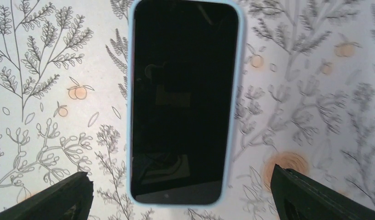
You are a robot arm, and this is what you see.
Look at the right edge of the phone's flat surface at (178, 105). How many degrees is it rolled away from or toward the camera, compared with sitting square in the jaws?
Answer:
4 degrees away
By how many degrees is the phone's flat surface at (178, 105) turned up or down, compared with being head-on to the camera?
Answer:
8 degrees down
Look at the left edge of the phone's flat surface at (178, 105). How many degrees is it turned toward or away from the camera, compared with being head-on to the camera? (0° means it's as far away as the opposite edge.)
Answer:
1 degree toward
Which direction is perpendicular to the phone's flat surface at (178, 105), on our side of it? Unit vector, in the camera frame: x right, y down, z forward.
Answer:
x=0.07, y=0.16, z=-0.98
